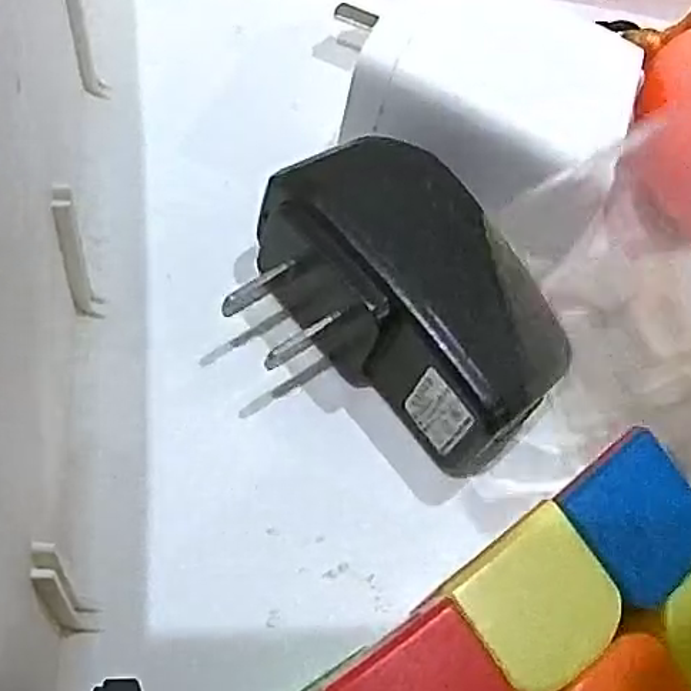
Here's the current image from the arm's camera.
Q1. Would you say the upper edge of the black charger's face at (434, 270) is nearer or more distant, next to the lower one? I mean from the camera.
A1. More distant

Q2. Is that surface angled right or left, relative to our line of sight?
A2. Right

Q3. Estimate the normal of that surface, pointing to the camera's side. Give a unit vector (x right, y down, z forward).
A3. [0.23, -0.49, -0.84]

